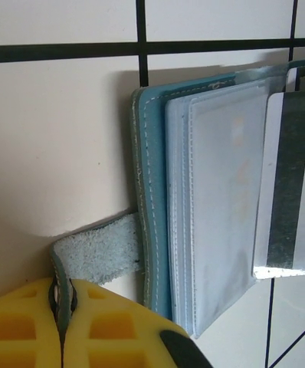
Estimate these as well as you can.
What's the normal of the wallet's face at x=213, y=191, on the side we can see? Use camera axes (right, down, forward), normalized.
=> [0.76, 0.16, -0.63]
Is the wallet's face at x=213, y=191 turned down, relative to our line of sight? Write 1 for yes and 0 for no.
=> 1
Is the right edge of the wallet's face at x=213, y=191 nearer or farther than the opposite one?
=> Farther
